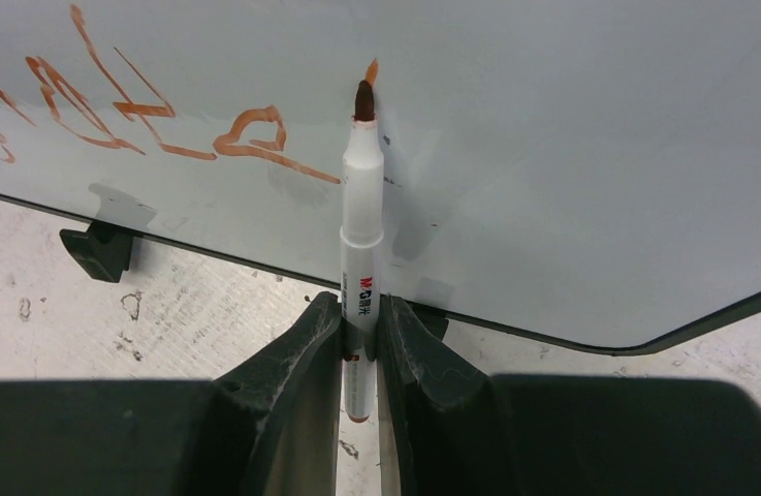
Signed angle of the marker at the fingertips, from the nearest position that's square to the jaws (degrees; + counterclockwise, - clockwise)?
-1
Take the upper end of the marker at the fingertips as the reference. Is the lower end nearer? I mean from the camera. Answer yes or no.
no
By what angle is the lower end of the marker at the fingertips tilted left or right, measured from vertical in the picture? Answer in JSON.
{"direction": "left", "degrees": 1}
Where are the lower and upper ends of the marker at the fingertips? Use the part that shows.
(x=357, y=422) and (x=364, y=61)
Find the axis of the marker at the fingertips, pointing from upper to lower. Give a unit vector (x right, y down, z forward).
(-0.04, 0.77, 0.64)
